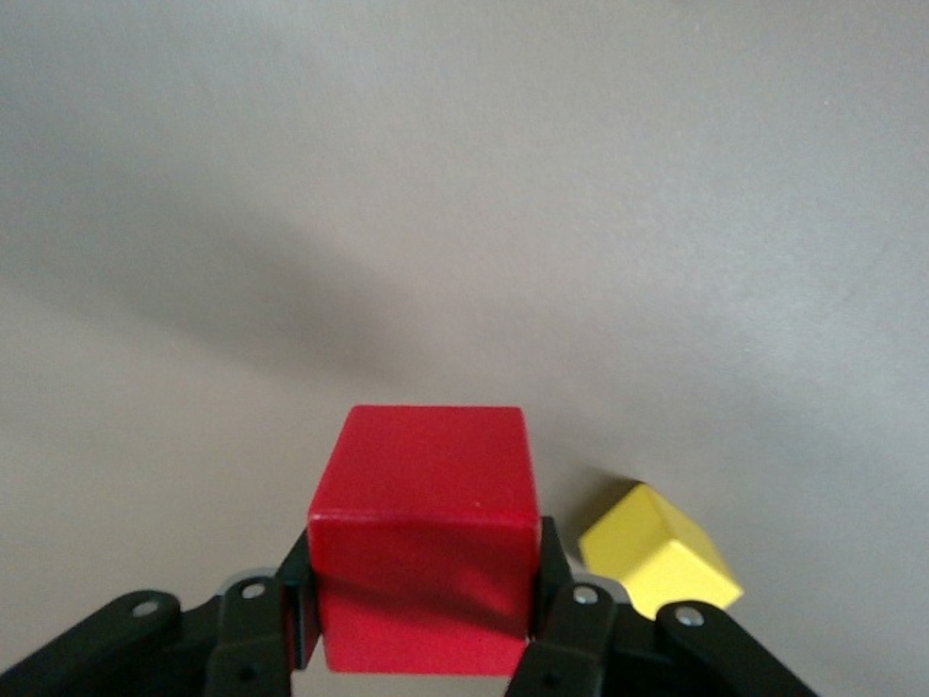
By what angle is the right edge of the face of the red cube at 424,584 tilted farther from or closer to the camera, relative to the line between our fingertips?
1° closer

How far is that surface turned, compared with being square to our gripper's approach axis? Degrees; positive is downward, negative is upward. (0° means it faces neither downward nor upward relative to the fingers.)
15

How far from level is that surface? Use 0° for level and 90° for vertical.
2°

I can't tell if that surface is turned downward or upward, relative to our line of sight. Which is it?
down

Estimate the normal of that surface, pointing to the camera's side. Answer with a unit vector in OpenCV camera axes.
(-0.03, 0.33, -0.94)

